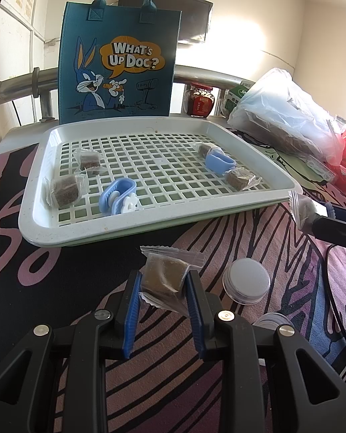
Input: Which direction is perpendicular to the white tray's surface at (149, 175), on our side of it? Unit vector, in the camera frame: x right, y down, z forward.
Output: [0.15, -0.73, -0.67]
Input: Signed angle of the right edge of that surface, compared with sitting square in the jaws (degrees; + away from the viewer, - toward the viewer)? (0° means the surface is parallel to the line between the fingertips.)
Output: 6
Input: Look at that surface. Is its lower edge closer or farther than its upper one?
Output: Closer.
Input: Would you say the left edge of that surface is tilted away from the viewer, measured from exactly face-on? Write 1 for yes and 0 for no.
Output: 0
